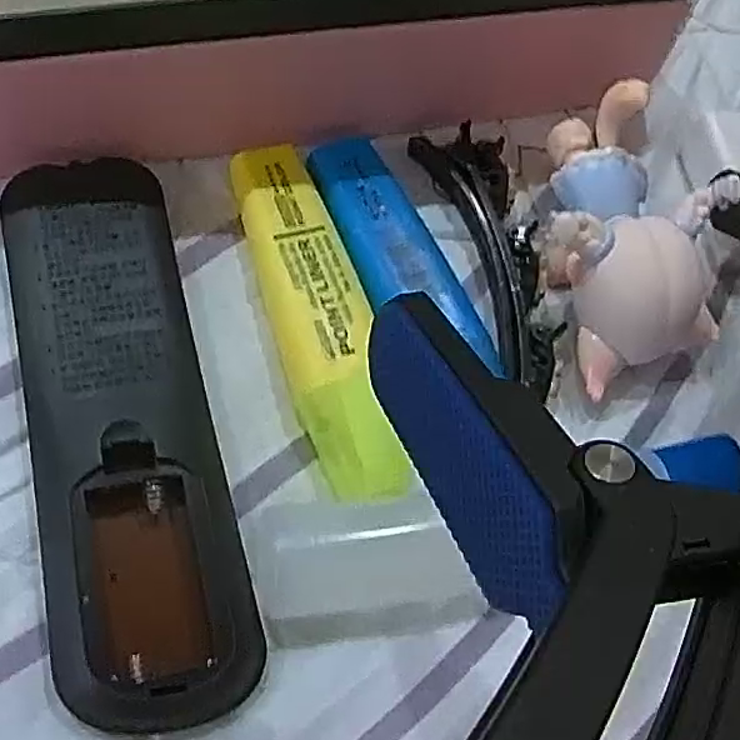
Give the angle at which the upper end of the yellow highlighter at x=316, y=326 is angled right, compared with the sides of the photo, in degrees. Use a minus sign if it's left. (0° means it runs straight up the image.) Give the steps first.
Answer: Ends: upper x=258, y=145; lower x=366, y=507
Result: -17
